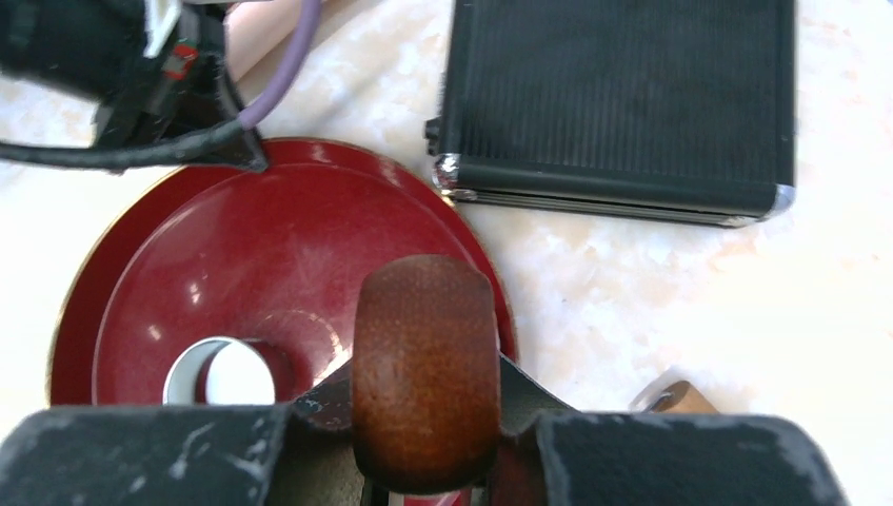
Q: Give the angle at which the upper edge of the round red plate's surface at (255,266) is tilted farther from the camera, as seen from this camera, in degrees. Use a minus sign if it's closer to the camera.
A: 8
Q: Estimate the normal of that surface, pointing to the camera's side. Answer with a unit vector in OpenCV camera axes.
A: (-0.04, -0.16, -0.99)
